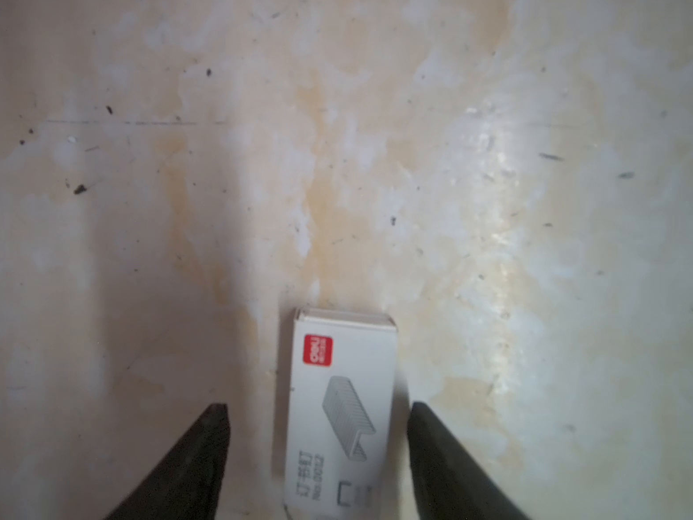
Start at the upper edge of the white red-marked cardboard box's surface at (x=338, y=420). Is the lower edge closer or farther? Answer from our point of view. Farther.
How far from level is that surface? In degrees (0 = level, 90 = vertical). 2°.
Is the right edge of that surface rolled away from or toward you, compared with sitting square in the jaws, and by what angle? Toward me by 5°.
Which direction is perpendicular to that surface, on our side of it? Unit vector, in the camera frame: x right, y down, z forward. (0.01, 0.11, -0.99)
